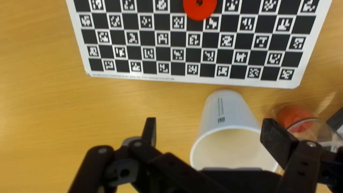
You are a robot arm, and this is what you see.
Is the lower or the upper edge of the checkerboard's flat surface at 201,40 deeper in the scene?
Lower

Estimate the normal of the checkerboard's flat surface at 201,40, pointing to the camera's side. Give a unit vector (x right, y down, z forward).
(-0.15, 0.53, -0.83)

